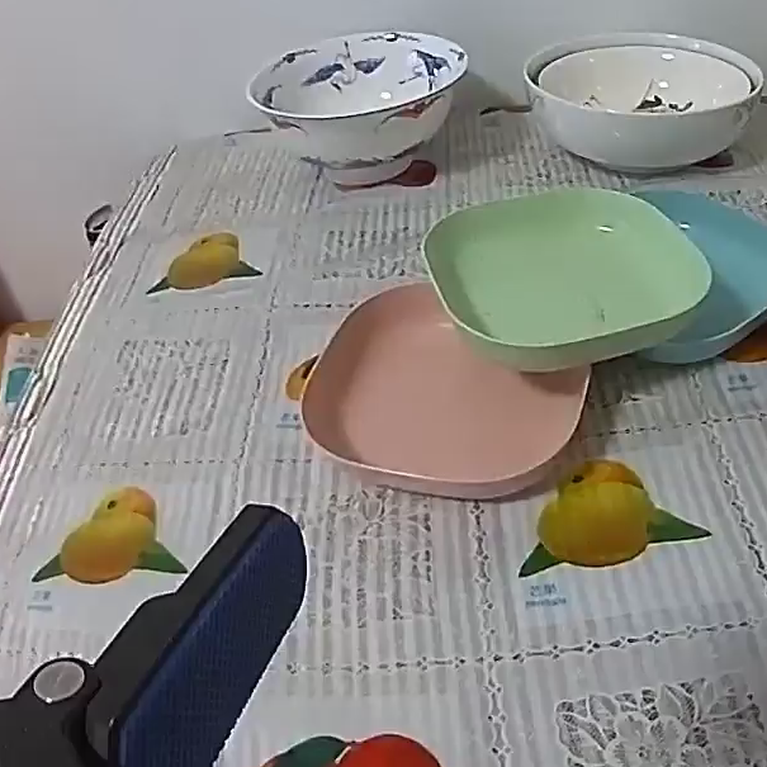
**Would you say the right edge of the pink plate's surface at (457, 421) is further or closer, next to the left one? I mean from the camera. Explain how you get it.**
Normal (right, down, forward): (-0.20, -0.68, -0.70)
Result: closer

